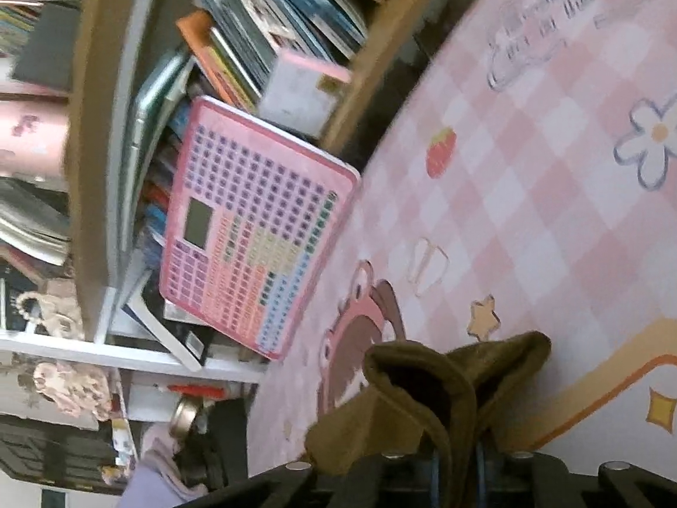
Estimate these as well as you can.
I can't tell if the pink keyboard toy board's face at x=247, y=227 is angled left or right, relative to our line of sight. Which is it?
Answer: Left.
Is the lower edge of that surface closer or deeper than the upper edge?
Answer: Deeper.
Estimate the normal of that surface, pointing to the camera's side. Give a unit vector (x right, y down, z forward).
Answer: [-0.33, 0.49, -0.81]
